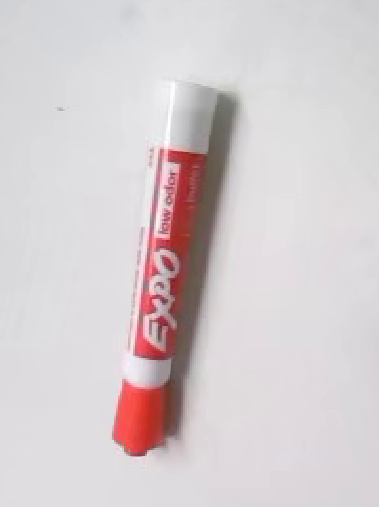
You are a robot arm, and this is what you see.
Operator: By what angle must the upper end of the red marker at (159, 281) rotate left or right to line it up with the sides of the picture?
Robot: turn it 8° left
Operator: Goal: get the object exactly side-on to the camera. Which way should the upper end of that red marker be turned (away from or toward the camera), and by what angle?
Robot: turn it 15° away from the camera
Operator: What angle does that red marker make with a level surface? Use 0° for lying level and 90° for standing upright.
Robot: 0°
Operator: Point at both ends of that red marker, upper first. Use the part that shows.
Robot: (188, 83) and (133, 454)
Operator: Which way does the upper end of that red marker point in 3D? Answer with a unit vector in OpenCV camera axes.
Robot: [0.17, -0.96, -0.20]
